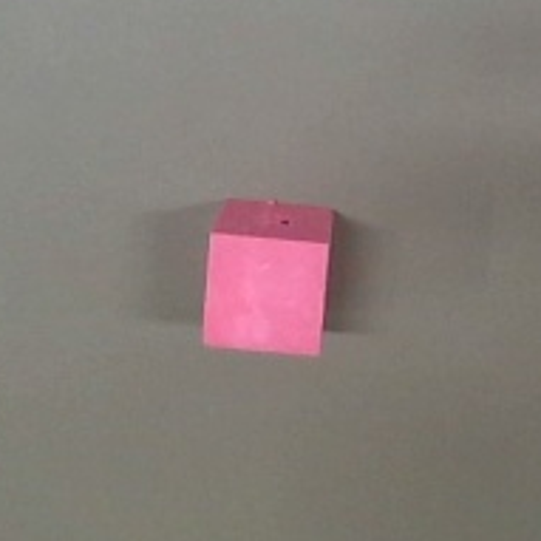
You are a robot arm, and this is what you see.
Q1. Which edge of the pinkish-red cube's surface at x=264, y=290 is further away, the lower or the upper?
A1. lower

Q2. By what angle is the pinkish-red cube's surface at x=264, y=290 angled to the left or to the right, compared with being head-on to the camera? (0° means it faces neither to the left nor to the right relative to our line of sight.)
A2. 6 degrees left

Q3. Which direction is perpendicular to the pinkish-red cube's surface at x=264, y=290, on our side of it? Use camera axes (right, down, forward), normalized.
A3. x=-0.10, y=0.32, z=-0.94

